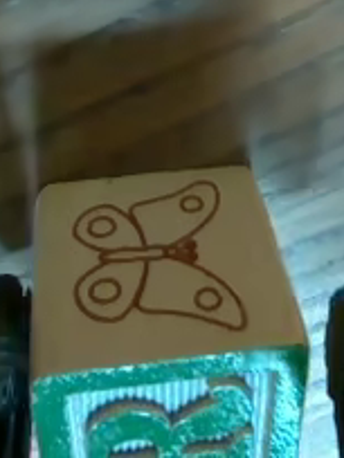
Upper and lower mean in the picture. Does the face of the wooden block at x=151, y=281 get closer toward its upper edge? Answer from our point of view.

No

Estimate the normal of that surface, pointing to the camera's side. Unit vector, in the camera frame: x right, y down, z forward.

x=0.02, y=-0.69, z=-0.72

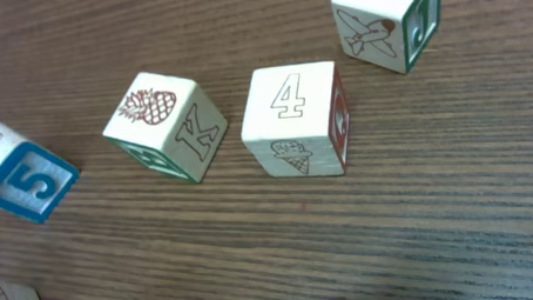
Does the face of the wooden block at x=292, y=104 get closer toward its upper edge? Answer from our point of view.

No

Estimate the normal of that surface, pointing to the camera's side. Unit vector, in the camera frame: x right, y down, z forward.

x=-0.36, y=-0.48, z=-0.80

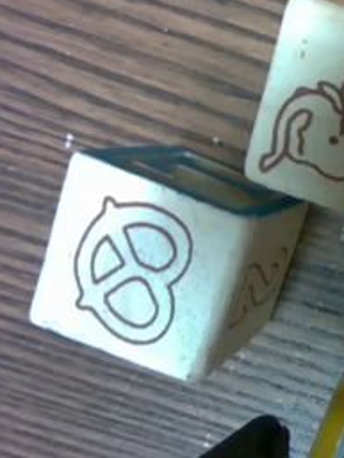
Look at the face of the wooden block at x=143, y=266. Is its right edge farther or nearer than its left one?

Nearer

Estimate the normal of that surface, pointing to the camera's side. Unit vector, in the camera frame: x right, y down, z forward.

x=-0.46, y=0.18, z=-0.87

